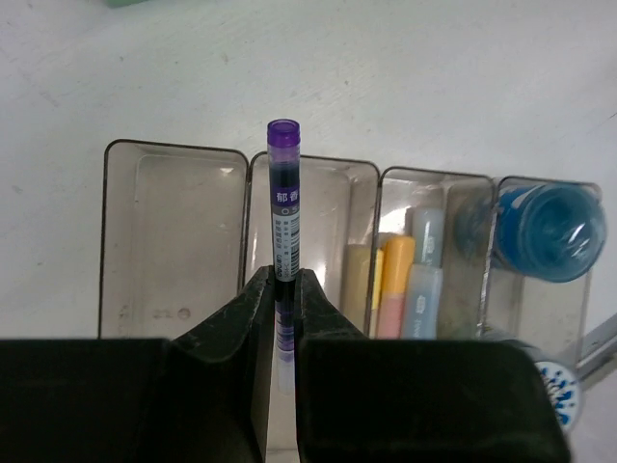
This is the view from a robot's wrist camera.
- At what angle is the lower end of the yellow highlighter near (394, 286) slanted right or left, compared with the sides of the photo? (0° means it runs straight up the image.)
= 8° left
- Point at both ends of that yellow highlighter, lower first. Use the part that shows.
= (387, 339) and (401, 235)
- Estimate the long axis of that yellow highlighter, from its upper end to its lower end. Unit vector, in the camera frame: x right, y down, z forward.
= (-0.12, 0.99, 0.05)
